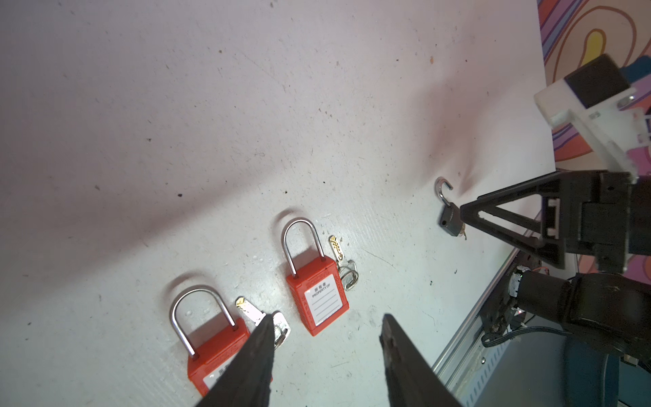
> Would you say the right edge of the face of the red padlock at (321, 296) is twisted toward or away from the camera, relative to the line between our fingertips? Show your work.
Normal (right, down, forward): [0.50, 0.08, -0.86]
Line between the fingertips: [1.00, 0.00, 0.00]
Result: Away.
